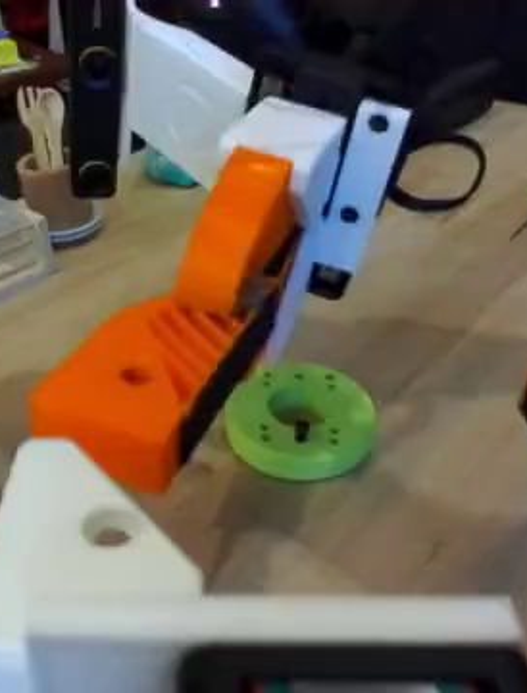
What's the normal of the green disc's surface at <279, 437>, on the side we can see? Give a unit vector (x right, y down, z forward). [0.04, -0.79, -0.61]
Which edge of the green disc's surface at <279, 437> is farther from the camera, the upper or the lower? upper
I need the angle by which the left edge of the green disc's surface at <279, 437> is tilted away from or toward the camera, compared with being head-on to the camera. toward by 5°
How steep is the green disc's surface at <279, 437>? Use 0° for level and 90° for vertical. 2°
